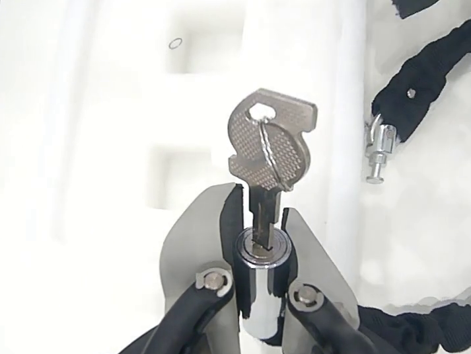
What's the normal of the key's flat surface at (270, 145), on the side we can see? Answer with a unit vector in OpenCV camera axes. [-0.27, 0.22, -0.94]
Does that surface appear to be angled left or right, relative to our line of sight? Left.
